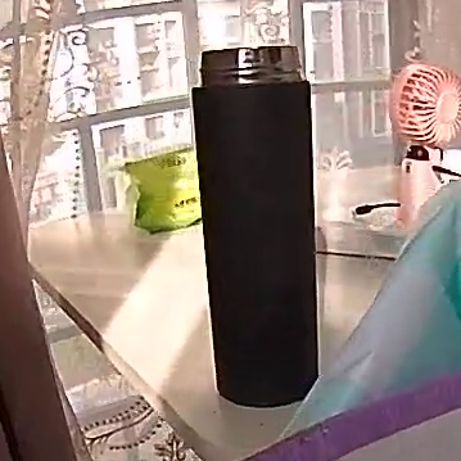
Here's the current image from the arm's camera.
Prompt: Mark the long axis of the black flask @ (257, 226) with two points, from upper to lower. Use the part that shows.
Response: (245, 46) and (270, 408)

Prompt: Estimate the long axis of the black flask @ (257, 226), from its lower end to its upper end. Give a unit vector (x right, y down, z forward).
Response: (-0.08, -0.98, -0.19)

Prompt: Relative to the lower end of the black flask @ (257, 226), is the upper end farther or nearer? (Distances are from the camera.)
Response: Nearer

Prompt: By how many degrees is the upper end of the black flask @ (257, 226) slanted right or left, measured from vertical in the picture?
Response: 4 degrees left

